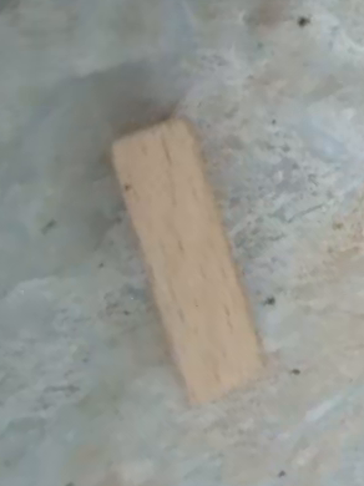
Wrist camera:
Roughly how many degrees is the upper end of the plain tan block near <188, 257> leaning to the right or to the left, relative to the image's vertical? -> to the left by 15°
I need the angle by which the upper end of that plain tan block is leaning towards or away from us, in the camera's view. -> away from us by 1°
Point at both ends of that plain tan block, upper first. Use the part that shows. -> <151, 125> and <225, 393>
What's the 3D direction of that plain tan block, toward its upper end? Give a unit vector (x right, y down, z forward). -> (-0.31, -0.95, 0.04)
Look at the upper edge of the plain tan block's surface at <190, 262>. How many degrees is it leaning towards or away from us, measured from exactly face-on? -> away from us by 2°
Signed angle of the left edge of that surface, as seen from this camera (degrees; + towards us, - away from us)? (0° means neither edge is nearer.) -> 3
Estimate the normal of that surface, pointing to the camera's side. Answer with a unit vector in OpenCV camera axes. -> (0.04, -0.05, -1.00)
